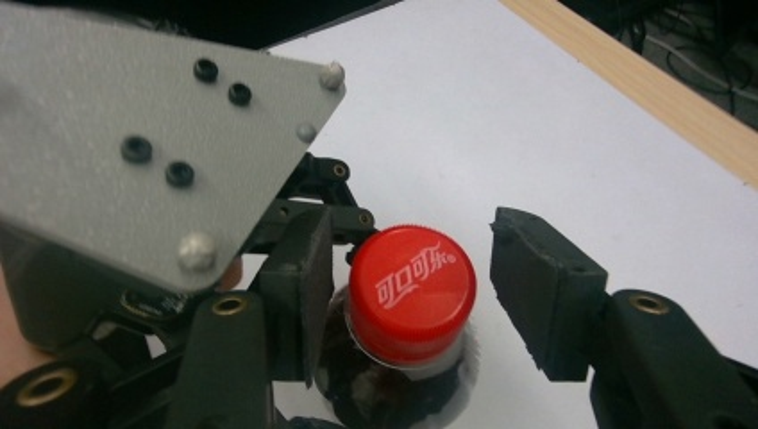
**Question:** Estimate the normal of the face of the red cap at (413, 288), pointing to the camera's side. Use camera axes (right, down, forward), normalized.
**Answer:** [0.00, -0.46, -0.89]

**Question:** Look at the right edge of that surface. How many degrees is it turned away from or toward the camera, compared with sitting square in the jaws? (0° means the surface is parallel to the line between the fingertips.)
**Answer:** 0 degrees

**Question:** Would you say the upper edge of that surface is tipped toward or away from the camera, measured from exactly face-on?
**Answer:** away

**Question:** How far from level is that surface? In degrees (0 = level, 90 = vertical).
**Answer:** 3 degrees

